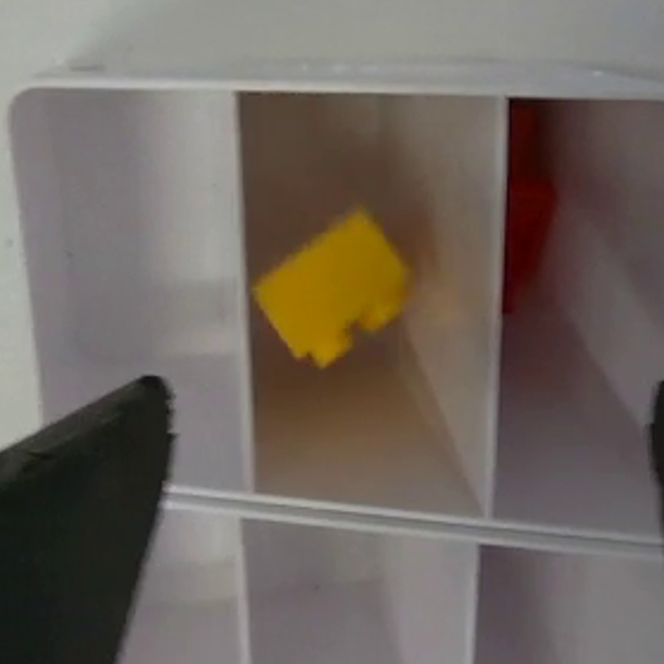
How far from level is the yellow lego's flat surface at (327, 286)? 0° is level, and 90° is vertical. 26 degrees
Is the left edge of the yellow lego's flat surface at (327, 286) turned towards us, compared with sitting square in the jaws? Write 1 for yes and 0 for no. 1
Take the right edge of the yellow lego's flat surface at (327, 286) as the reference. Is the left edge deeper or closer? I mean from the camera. Closer
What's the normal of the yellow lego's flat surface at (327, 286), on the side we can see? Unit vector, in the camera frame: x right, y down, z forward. [0.19, -0.11, -0.97]
